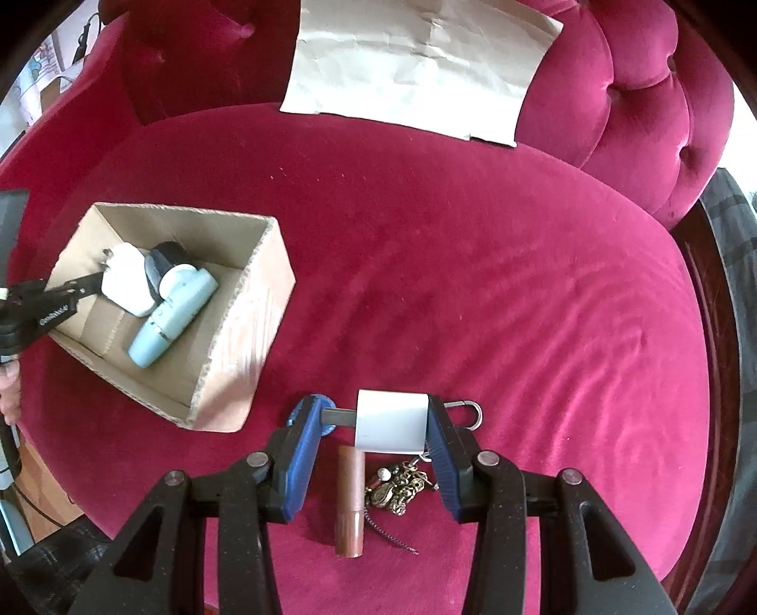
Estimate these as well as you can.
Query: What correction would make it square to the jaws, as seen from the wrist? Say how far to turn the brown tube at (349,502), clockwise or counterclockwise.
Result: 0°
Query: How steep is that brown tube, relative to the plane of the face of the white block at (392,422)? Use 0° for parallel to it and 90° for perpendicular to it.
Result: 12°
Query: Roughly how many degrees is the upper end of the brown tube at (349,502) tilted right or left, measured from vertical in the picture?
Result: 0°
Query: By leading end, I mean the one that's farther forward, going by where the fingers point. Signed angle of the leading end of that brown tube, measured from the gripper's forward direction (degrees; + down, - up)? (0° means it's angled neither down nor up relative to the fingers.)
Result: -54
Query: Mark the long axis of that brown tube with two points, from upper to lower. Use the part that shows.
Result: (350,445) and (350,558)
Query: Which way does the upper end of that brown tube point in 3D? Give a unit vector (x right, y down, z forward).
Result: (0.00, -0.91, 0.42)
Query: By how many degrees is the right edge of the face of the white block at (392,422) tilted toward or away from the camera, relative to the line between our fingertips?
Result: toward by 2°
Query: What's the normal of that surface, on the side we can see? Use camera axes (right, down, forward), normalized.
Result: (-0.02, -0.21, -0.98)
